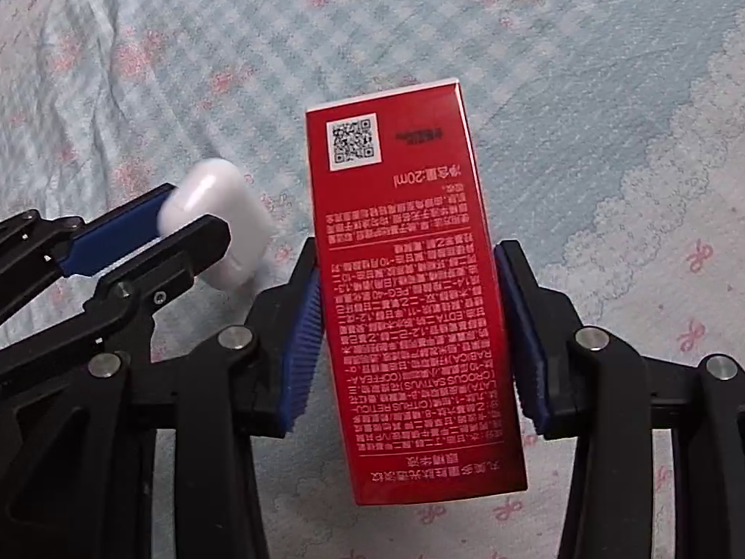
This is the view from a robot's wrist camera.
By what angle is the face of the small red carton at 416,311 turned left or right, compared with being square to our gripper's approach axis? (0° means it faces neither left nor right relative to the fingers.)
11° left
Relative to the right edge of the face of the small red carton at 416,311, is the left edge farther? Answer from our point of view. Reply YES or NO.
YES
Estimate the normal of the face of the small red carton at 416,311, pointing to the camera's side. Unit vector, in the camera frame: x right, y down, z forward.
[-0.24, 0.01, -0.97]
